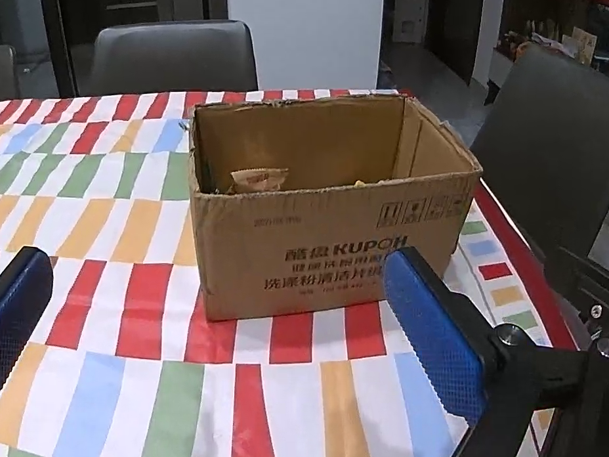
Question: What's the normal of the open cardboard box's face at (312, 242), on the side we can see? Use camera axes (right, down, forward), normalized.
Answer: (0.20, 0.69, -0.70)

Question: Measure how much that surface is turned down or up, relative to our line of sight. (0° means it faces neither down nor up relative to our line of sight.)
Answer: down by 47°

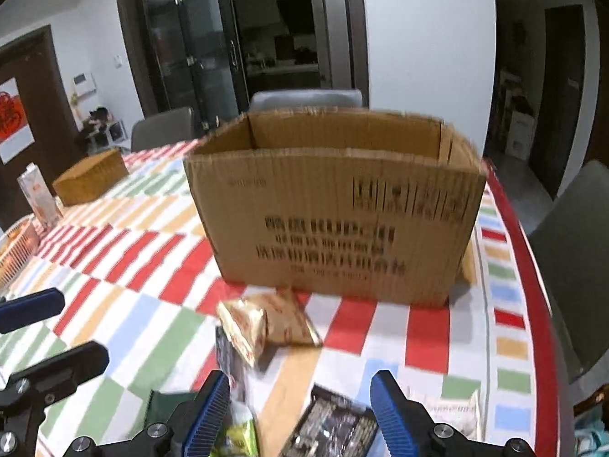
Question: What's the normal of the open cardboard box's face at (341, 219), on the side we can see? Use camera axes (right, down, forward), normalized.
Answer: (-0.24, 0.60, -0.76)

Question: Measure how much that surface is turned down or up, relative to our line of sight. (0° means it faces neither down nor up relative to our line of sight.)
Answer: down by 35°

